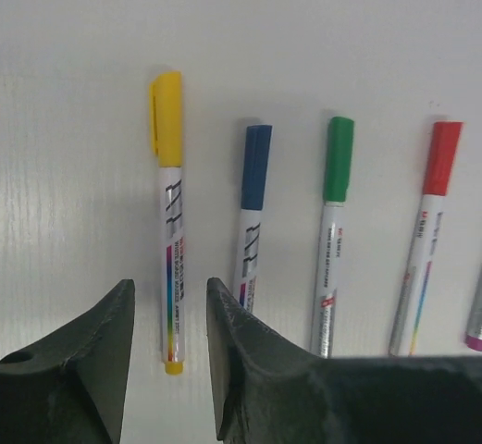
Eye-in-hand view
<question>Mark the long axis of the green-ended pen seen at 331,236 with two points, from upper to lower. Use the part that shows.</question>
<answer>343,116 and 318,355</answer>
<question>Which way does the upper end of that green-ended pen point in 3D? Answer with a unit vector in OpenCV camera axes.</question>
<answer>(0.07, -0.99, -0.11)</answer>
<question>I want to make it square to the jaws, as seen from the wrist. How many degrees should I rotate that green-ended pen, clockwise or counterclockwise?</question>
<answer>Turn it counterclockwise by 4 degrees.</answer>
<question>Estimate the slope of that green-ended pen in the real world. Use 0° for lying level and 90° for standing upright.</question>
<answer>2 degrees.</answer>
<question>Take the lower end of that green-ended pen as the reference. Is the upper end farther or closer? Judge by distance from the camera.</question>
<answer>Closer.</answer>
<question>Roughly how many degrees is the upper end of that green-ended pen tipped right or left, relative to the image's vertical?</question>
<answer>Right by 6 degrees.</answer>
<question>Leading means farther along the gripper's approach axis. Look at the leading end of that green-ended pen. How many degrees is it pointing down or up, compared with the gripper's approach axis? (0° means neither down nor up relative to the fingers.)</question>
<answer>Up by 50 degrees.</answer>
